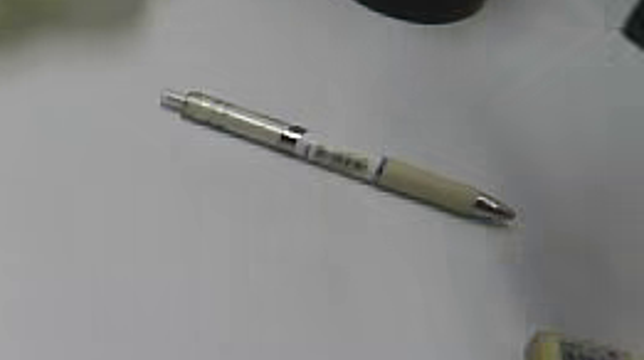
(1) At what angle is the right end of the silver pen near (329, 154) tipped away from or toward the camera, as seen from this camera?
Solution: 0 degrees
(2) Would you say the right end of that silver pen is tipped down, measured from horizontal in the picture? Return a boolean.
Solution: true
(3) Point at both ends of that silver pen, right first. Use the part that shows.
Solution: (512, 218) and (162, 95)
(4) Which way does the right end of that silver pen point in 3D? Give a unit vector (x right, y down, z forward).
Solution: [0.93, 0.37, 0.01]
